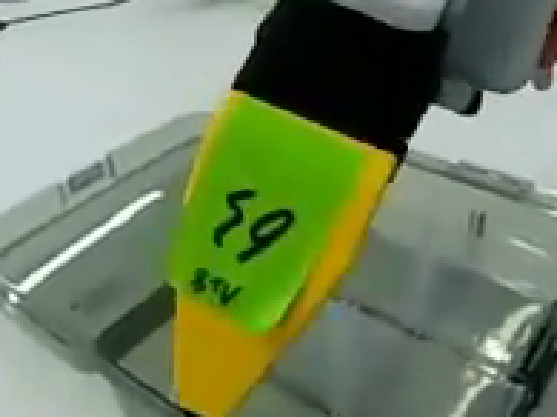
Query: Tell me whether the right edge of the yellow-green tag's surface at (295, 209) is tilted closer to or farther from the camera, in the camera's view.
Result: Closer to the camera
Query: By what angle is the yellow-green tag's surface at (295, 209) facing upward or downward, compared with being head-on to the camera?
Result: Downward by 11°
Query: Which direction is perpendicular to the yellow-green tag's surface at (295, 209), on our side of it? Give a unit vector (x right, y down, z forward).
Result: [-0.44, 0.17, -0.88]
